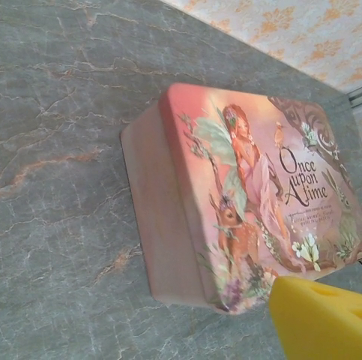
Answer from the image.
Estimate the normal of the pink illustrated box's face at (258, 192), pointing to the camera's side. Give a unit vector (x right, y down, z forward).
(0.63, -0.27, -0.72)
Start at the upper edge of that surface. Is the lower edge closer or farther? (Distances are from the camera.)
Closer.
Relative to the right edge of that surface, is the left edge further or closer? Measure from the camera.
Closer.
